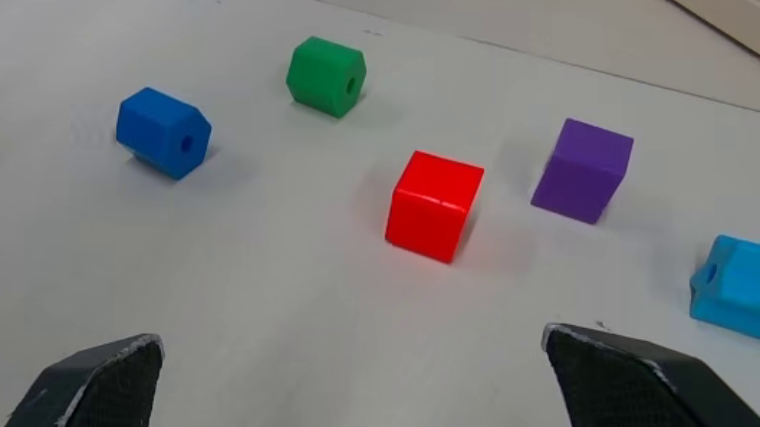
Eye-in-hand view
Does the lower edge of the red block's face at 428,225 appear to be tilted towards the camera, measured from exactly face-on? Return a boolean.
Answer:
False
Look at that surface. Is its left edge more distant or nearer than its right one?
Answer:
More distant
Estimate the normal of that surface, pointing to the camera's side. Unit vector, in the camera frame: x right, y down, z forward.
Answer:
(-0.33, 0.57, -0.75)
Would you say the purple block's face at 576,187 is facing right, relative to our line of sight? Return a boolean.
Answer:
False
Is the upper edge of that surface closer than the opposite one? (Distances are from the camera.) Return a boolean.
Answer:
True
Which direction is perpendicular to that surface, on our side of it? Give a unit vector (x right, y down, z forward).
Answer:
(-0.35, 0.59, -0.72)
